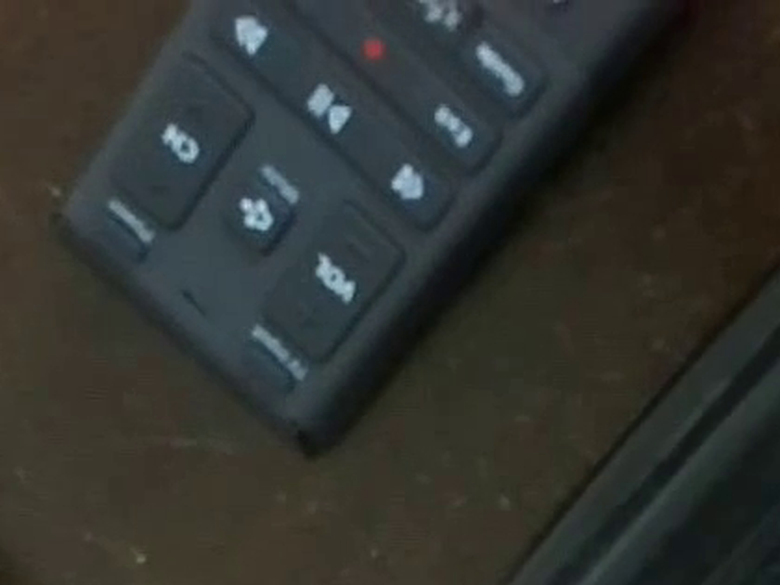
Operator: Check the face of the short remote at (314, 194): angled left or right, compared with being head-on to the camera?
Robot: left
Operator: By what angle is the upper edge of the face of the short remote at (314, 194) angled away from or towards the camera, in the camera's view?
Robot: towards by 5 deg
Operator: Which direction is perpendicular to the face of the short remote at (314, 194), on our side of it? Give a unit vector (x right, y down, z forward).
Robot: (-0.32, 0.14, -0.94)
